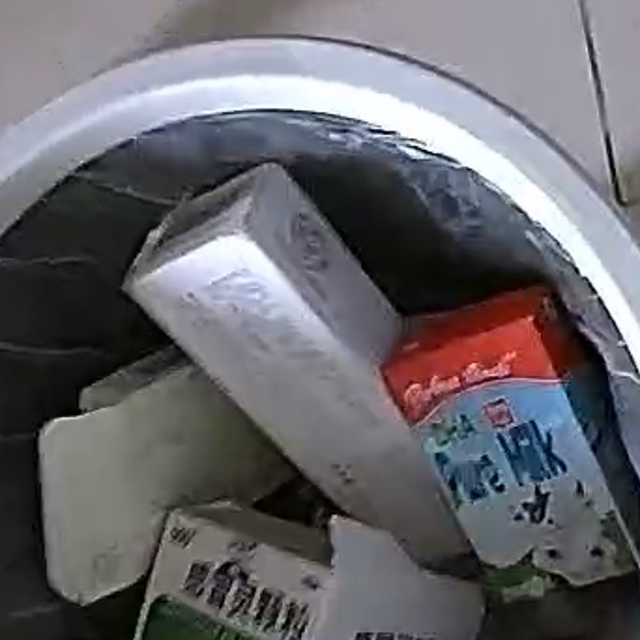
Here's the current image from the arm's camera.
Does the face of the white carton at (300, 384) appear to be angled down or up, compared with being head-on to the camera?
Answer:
Down.
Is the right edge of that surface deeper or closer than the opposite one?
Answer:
Closer.
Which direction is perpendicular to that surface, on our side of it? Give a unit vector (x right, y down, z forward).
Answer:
x=-0.19, y=0.66, z=-0.72
